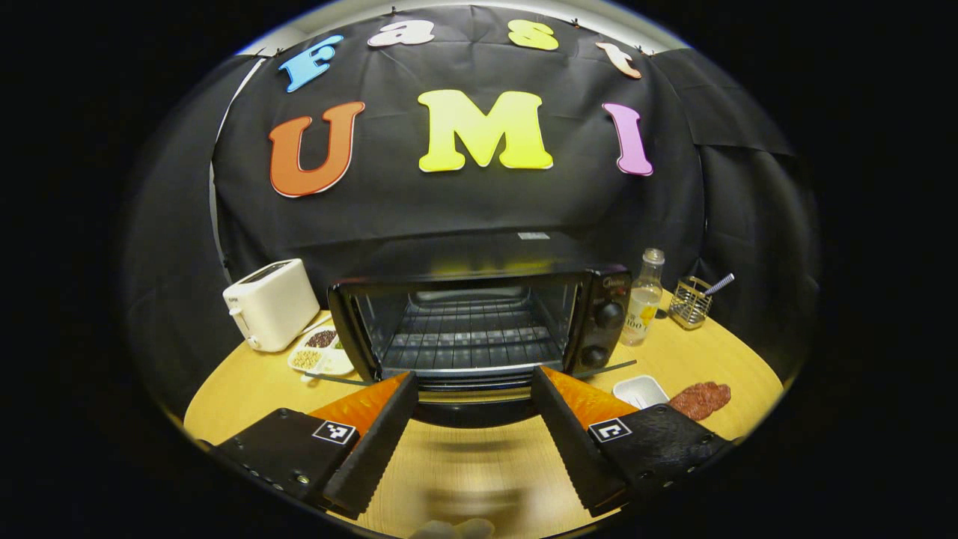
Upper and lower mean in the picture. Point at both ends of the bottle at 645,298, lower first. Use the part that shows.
631,346 and 653,248
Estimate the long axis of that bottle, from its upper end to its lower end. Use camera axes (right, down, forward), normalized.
(-0.05, 0.99, 0.15)
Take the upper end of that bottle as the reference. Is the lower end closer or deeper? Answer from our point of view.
deeper
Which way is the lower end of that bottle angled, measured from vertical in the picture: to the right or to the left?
left
